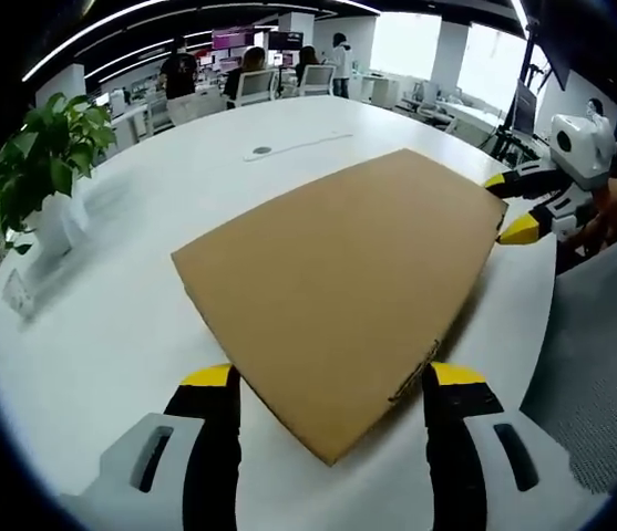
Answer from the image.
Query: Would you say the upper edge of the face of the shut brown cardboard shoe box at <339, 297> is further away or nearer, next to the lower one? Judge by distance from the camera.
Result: Further away
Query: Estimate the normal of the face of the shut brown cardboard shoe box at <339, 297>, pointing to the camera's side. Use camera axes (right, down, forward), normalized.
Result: (0.00, -0.62, -0.78)
